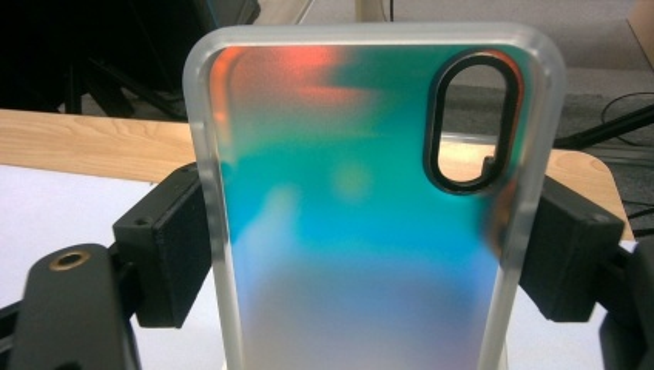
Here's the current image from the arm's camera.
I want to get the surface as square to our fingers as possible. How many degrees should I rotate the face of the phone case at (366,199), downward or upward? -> turn it 6 deg up
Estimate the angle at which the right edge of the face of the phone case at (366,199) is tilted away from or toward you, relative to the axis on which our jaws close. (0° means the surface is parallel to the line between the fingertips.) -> 4 deg toward
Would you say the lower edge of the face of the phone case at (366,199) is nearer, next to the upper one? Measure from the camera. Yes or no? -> no
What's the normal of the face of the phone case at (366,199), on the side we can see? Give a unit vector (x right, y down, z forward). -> (-0.07, 0.39, -0.92)
